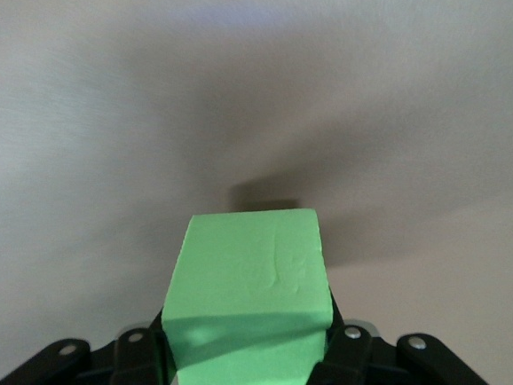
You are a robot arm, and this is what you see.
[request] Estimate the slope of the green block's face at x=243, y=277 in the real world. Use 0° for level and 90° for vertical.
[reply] 87°
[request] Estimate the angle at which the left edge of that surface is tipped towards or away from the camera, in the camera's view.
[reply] Away from the camera by 8°
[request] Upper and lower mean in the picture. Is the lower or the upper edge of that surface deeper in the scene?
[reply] The upper edge
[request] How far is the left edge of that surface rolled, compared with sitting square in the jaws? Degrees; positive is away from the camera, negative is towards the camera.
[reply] 2
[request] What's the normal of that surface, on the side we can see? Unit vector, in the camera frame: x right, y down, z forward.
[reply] [-0.07, -0.84, -0.54]
